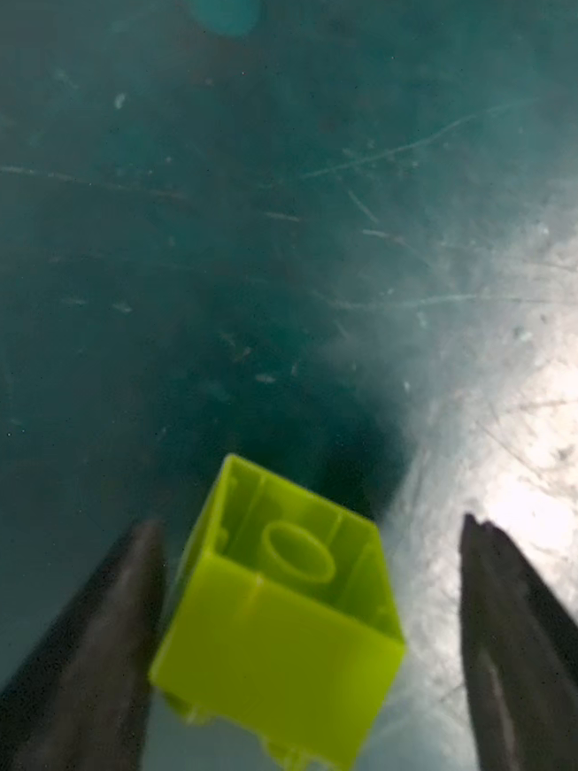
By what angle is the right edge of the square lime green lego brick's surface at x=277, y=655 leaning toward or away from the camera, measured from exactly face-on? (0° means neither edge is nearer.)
Away by 1°.

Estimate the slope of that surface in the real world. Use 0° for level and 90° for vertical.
3°.

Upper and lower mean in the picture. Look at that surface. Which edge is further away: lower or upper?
Lower.

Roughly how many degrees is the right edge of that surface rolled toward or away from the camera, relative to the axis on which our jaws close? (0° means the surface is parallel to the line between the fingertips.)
Away by 4°.

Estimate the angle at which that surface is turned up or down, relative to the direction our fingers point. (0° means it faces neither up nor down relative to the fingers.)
Up by 26°.

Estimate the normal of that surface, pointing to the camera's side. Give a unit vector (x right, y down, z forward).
x=0.02, y=0.26, z=-0.97

